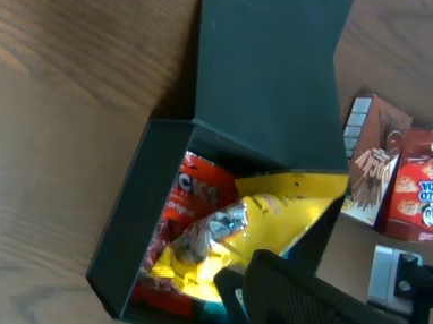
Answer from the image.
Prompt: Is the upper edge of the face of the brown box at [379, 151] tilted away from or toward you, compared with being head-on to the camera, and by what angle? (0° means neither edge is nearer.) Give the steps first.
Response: Normal (right, down, forward): [0.59, 0.09, -0.80]
Result: Toward me by 6°.

